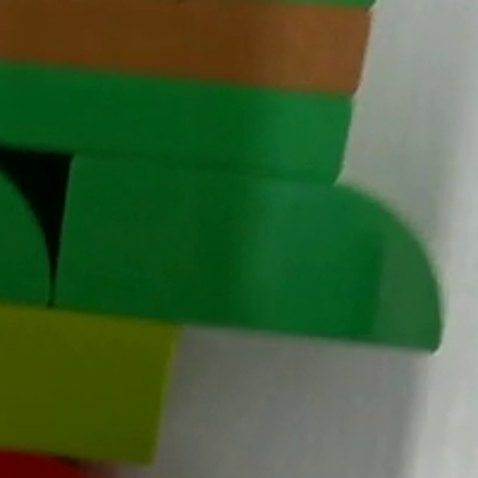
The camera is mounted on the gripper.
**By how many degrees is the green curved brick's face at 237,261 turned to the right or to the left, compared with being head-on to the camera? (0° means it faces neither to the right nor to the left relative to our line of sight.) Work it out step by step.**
Normal (right, down, forward): (0.20, 0.09, -0.97)
Result: Right by 12 deg

